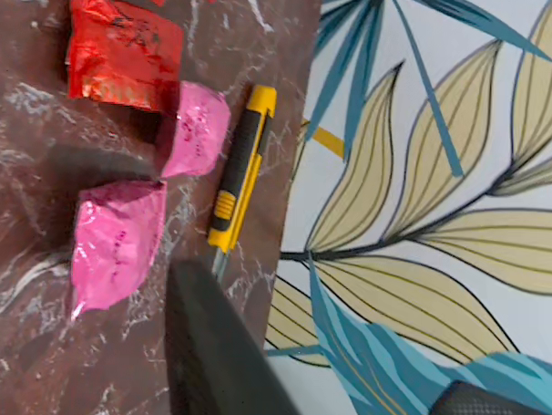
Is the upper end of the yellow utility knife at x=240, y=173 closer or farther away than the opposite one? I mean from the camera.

farther away

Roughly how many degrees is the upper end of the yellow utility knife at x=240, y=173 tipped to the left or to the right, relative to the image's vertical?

right by 16 degrees

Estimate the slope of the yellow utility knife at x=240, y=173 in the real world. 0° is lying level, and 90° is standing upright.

1 degree

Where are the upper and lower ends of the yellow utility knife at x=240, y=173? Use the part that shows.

x=265, y=84 and x=214, y=267

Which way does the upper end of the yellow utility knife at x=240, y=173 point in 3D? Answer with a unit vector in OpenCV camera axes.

x=0.31, y=-0.94, z=0.16

